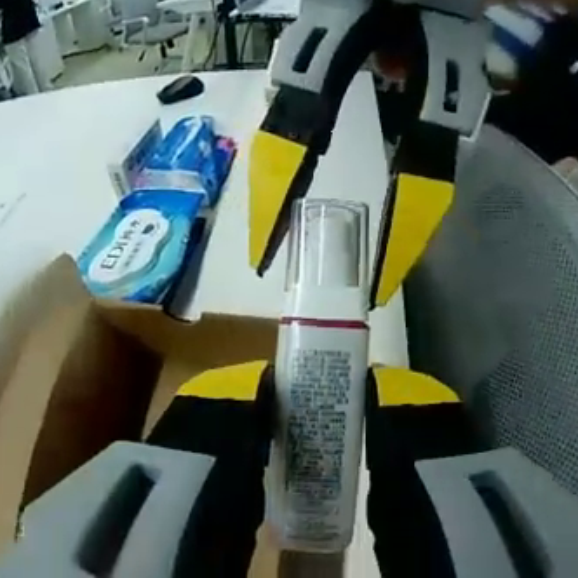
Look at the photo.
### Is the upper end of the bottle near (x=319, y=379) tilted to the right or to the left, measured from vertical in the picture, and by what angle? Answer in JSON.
{"direction": "right", "degrees": 4}

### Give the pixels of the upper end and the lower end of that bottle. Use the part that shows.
(x=329, y=200) and (x=307, y=551)

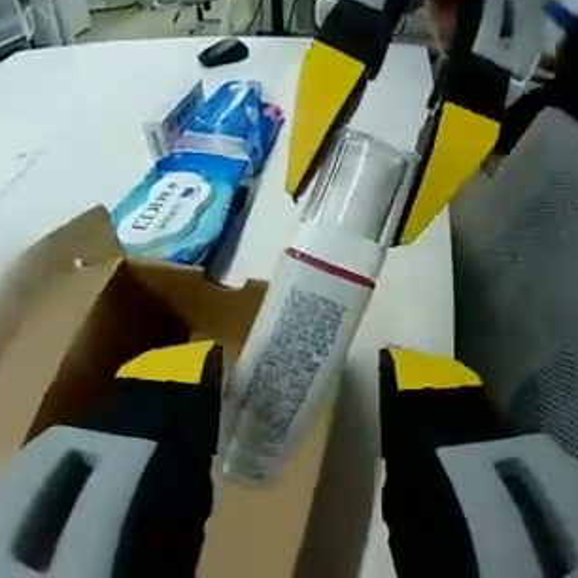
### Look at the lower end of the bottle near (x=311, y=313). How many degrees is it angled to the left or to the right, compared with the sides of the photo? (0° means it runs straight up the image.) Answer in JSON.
{"direction": "left", "degrees": 23}

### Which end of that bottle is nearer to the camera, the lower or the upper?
the upper end

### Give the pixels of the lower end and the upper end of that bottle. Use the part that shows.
(x=236, y=480) and (x=378, y=139)

